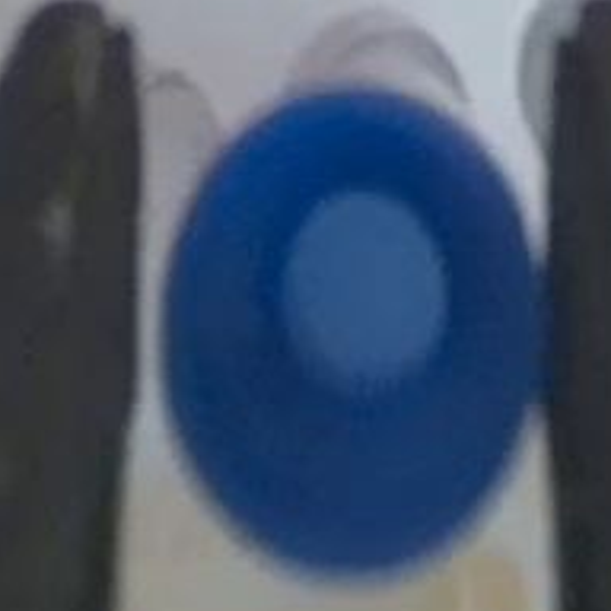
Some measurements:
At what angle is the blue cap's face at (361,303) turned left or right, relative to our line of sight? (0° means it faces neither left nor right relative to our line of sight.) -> 1° left.
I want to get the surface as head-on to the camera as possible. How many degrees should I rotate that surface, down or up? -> Turn it 9° up.
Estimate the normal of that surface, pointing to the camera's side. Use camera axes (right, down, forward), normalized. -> (-0.03, 0.16, -0.99)
